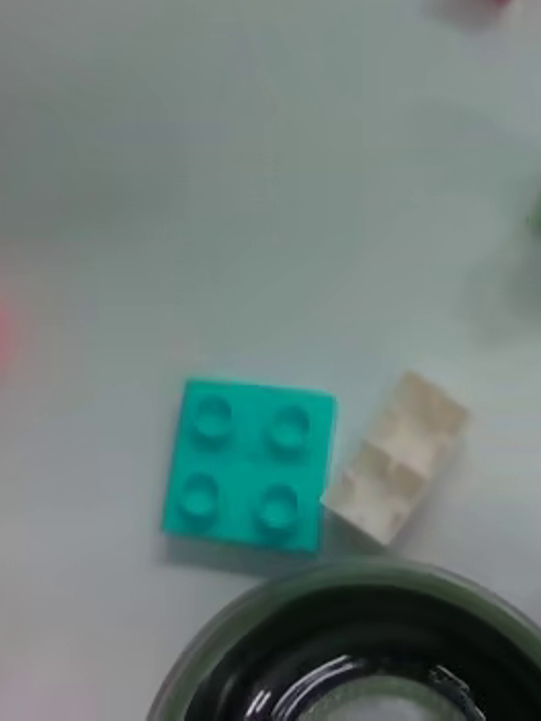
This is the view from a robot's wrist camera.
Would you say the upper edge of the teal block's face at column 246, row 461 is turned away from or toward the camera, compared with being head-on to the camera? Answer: away
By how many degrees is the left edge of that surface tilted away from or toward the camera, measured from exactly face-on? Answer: away by 9°
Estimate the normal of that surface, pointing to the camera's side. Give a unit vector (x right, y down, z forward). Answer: x=-0.13, y=-0.24, z=-0.96
